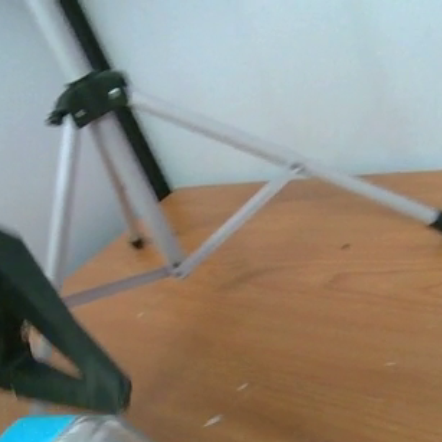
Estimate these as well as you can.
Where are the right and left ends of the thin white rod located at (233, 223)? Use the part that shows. (292, 169) and (177, 275)
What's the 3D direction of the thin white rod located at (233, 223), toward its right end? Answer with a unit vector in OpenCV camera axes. (0.70, -0.64, -0.32)
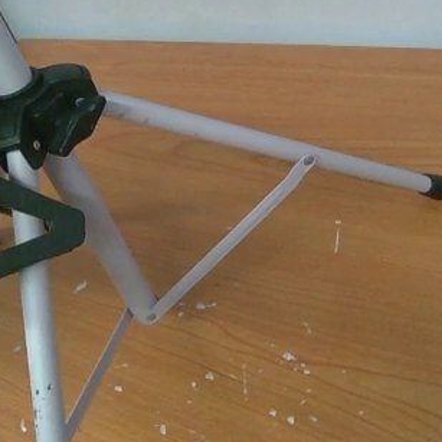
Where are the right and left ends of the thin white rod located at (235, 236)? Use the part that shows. (315, 158) and (154, 314)
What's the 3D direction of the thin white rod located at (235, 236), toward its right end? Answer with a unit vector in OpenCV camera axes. (0.70, -0.68, -0.19)
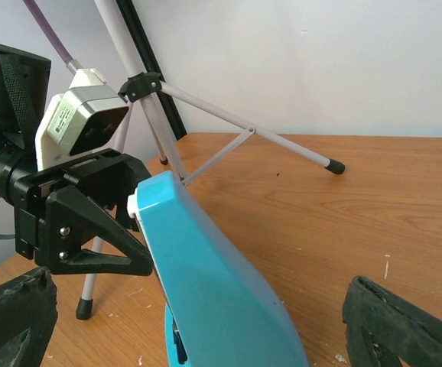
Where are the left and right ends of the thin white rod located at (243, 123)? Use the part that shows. (160, 85) and (329, 163)
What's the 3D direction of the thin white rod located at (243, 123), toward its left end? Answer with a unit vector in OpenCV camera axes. (-0.90, -0.39, -0.17)
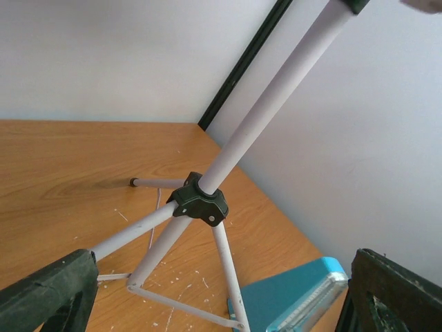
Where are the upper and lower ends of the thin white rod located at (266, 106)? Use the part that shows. (345, 4) and (203, 190)
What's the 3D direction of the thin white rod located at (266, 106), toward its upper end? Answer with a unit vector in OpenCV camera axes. (0.55, -0.72, -0.43)
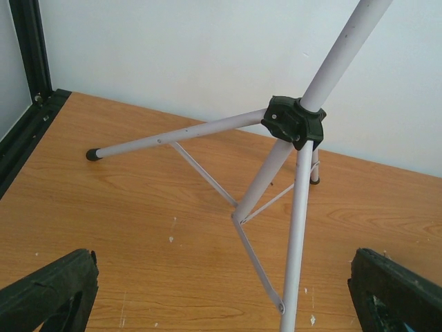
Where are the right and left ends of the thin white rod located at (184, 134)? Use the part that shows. (267, 115) and (96, 154)
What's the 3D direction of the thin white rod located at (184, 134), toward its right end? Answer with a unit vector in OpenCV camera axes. (0.82, -0.10, -0.56)
